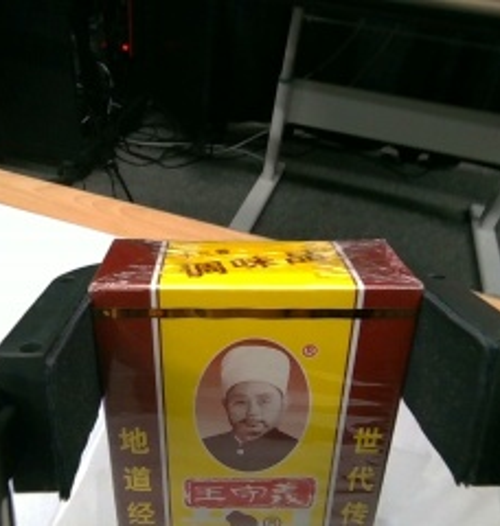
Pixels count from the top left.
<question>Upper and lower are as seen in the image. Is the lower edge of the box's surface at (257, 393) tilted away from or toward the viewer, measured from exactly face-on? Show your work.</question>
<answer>Normal (right, down, forward): [0.09, 0.37, -0.93]
Result: away from the viewer</answer>
